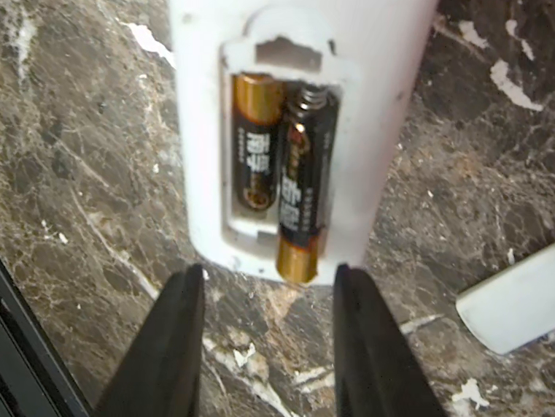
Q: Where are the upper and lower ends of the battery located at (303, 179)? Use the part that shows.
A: (312, 86) and (292, 282)
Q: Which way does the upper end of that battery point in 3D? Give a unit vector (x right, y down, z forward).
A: x=0.07, y=-0.71, z=-0.70
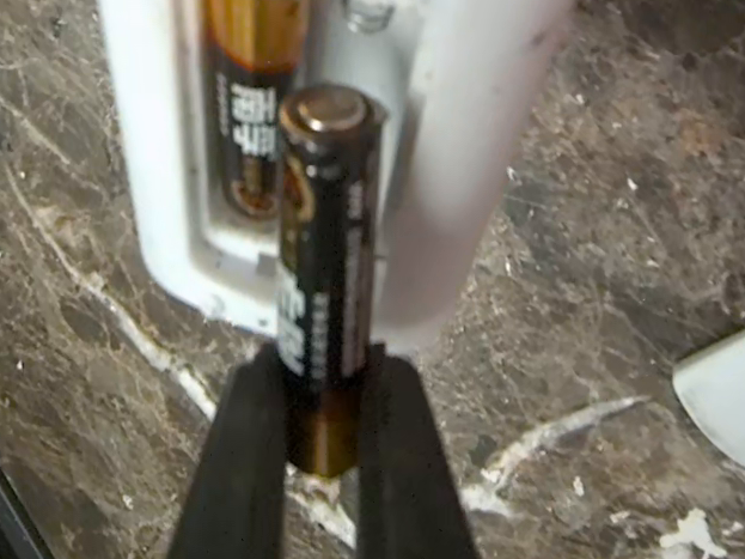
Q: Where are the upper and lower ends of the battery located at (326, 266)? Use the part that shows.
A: (333, 84) and (319, 477)
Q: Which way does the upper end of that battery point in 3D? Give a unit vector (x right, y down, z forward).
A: x=0.06, y=-0.79, z=-0.60
